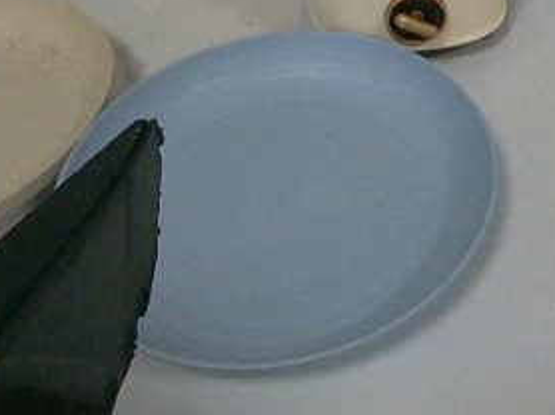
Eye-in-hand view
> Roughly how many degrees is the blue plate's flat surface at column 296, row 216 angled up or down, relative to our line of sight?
Up by 41 deg.
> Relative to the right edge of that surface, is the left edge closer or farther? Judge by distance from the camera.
Farther.
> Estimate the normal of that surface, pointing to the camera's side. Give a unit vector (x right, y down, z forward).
x=-0.13, y=-0.65, z=-0.75
